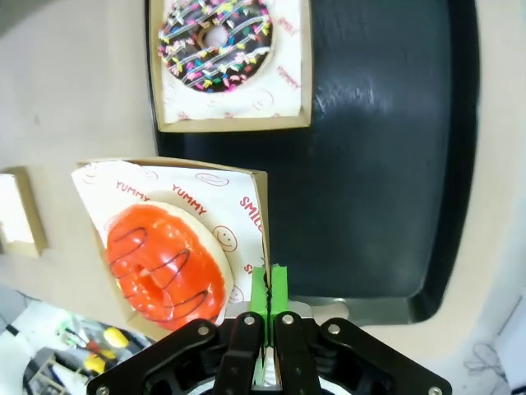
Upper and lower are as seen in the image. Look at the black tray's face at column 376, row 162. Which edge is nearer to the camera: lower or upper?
the upper edge
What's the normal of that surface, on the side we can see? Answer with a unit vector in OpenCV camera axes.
(-0.19, 0.36, -0.91)
